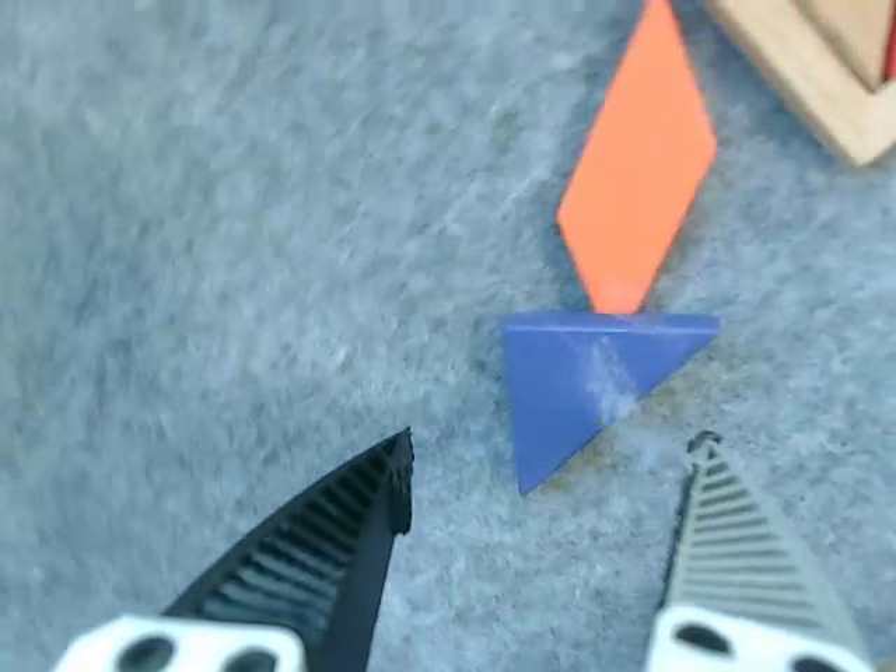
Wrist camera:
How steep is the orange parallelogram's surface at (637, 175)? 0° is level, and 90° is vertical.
2 degrees
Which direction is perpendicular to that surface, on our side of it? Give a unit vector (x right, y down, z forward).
[-0.23, 0.28, -0.93]
